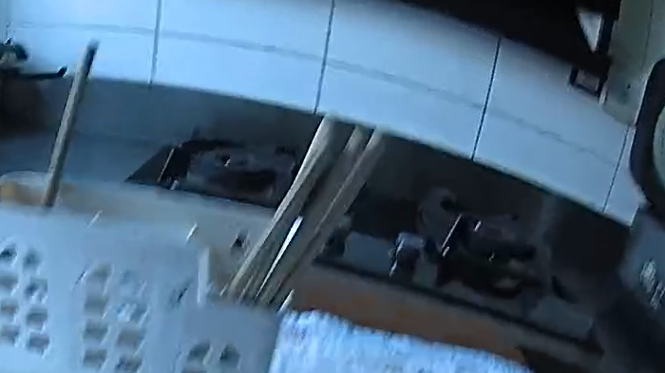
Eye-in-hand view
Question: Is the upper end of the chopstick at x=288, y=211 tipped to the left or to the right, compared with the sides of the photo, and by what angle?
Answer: right by 30 deg

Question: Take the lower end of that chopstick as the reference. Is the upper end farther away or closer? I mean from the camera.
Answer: closer

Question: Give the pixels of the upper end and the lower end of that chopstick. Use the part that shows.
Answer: x=340, y=120 and x=235, y=302

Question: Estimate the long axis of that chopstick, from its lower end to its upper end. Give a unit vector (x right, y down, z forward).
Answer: (0.44, -0.69, -0.57)

